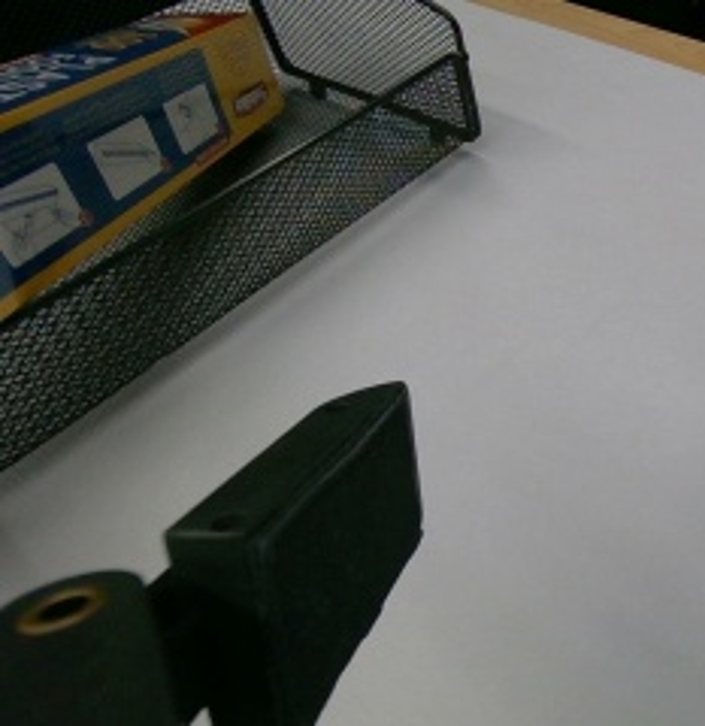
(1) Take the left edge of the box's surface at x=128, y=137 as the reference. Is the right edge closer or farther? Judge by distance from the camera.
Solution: farther
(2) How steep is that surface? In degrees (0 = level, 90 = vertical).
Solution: 86°
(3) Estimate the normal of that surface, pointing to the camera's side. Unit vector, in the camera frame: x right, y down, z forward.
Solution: (0.88, 0.15, -0.45)
